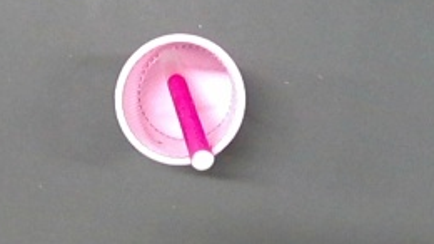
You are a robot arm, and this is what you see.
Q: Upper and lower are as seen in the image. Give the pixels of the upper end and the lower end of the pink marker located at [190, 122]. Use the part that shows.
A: [173, 73] and [206, 170]
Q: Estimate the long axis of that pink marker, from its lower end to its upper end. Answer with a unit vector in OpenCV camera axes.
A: (-0.24, -0.64, 0.73)
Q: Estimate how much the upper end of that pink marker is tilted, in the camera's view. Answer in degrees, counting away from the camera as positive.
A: 48
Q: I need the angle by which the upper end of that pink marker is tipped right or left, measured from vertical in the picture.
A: left by 18°
